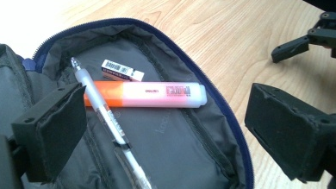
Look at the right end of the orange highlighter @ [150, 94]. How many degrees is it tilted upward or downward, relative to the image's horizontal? 1° downward
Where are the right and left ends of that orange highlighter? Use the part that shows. [207, 95] and [93, 93]
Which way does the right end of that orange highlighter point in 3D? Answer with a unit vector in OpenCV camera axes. (0.99, 0.02, 0.13)
